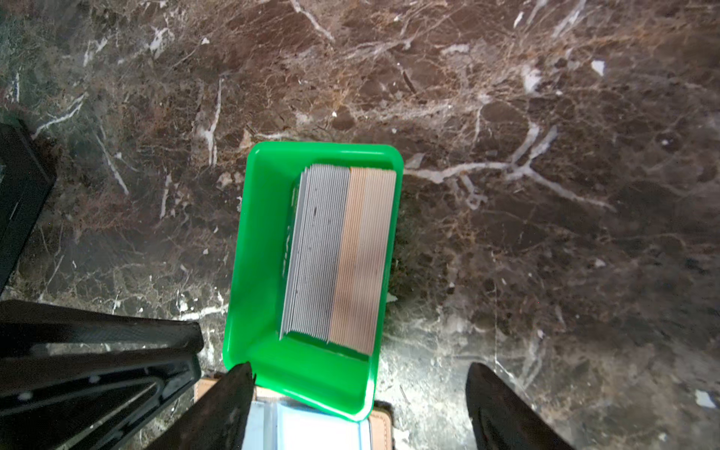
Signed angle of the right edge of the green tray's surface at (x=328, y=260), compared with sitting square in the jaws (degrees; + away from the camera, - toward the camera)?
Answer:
-19
